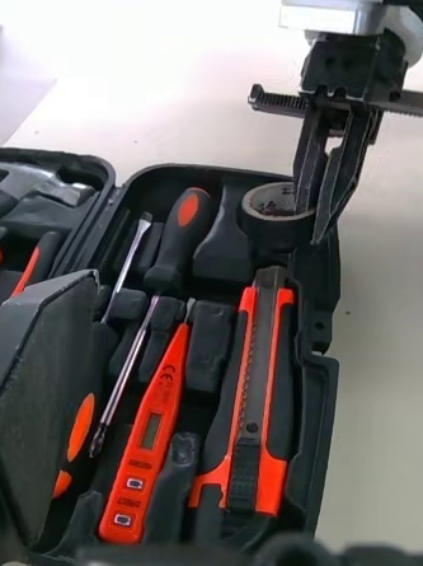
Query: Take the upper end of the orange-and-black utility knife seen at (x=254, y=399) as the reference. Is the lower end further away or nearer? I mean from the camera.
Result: nearer
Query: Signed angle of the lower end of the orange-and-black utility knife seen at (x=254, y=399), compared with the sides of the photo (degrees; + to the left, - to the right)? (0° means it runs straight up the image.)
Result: 8
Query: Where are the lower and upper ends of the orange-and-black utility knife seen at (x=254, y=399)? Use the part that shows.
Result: (x=233, y=550) and (x=272, y=266)
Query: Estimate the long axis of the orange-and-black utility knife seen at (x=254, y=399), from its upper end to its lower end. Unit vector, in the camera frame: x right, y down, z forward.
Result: [-0.18, 0.74, -0.65]
